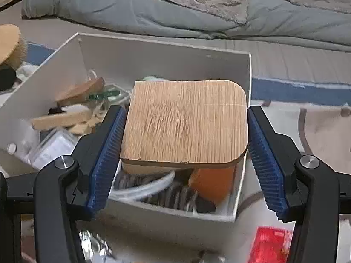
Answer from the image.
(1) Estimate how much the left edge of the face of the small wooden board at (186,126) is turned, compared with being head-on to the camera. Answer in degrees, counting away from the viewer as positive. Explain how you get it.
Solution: Normal (right, down, forward): (-0.07, -0.38, -0.92)
Result: 2
